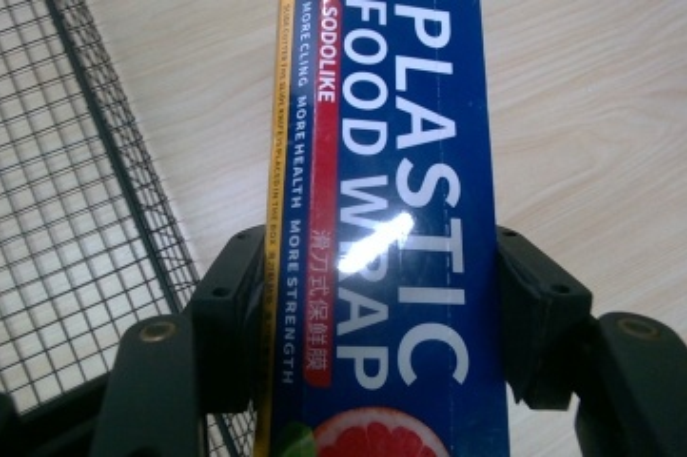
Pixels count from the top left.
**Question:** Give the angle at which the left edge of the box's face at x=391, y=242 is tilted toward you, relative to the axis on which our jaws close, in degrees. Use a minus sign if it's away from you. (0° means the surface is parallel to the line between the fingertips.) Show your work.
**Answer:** Normal (right, down, forward): (0.12, -0.25, -0.96)
Line between the fingertips: (1.00, 0.00, 0.02)
Result: 6

